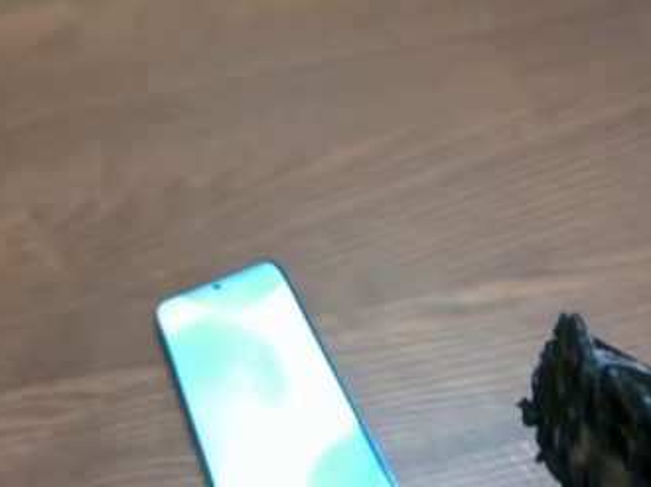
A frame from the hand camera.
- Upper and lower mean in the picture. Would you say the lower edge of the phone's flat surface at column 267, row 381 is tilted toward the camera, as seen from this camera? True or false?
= true
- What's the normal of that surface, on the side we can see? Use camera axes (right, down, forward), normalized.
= x=0.01, y=-0.57, z=-0.82
